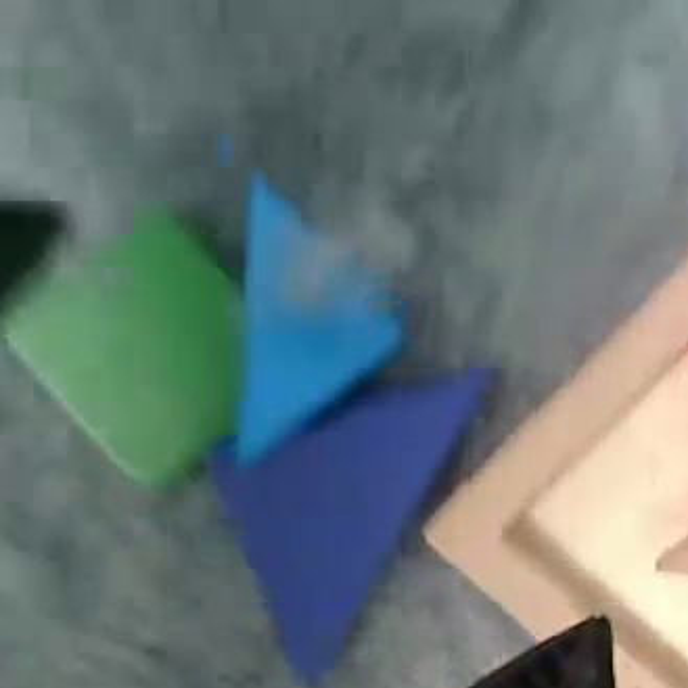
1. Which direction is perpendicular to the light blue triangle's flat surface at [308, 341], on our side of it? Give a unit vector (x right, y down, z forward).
x=-0.01, y=-0.15, z=-0.99
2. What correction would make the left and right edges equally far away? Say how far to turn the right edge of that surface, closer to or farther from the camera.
Turn it 3 degrees farther from the camera
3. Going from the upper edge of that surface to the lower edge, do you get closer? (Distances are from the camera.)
Yes
